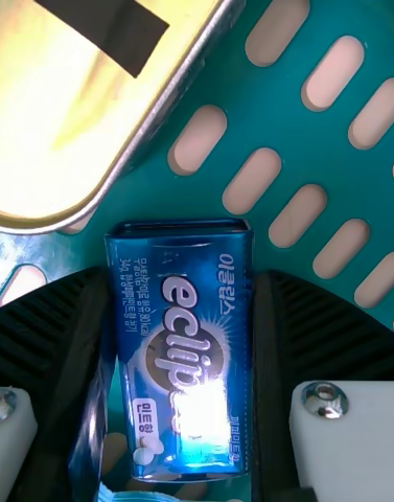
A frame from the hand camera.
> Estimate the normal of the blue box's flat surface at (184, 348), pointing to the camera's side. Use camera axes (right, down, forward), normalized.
(-0.06, 0.22, -0.97)
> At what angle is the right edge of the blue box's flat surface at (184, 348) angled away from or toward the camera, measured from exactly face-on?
5° toward the camera
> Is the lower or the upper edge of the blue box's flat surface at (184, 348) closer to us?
the upper edge
